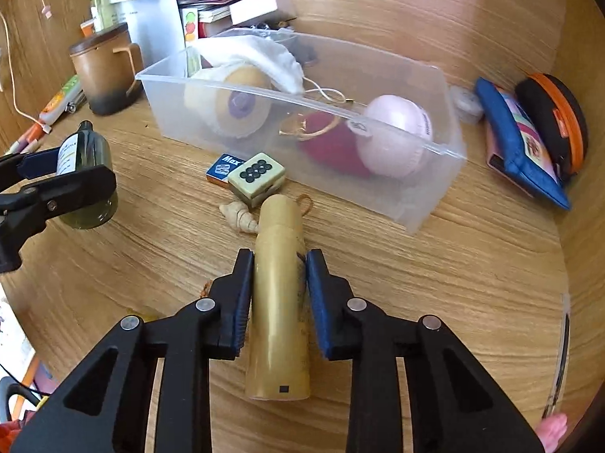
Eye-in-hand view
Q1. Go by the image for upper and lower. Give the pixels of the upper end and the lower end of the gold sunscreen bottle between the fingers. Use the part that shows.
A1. (282, 194) and (276, 400)

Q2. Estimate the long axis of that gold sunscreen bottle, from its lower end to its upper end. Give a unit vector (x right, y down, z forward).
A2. [-0.03, -0.82, 0.58]

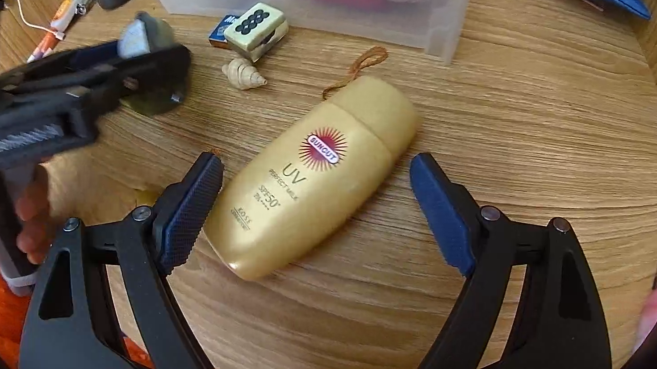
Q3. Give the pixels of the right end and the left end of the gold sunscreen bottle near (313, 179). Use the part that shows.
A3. (401, 91) and (219, 259)

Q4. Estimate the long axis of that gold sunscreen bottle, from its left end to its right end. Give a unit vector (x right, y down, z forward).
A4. [0.71, -0.69, 0.12]

